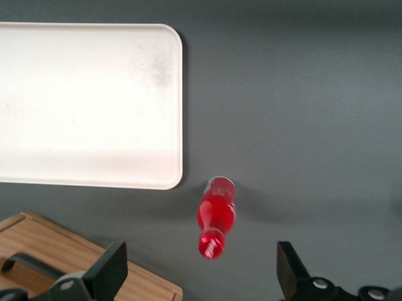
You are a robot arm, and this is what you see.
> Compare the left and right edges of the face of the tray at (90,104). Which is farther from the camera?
left
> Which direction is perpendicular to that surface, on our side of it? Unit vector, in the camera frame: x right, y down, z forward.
(-0.10, 0.14, -0.99)
